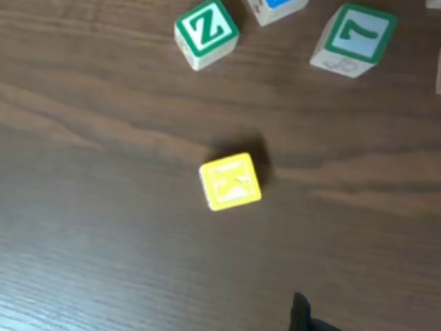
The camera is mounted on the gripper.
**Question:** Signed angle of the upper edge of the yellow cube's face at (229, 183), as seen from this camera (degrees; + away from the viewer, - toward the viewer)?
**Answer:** 1

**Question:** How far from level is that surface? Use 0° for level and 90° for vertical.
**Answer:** 1 deg

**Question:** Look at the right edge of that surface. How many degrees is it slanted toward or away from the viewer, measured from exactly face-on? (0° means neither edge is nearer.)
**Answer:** 5 deg away

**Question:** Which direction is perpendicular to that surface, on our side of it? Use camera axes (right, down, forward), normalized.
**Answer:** [0.07, -0.06, -1.00]

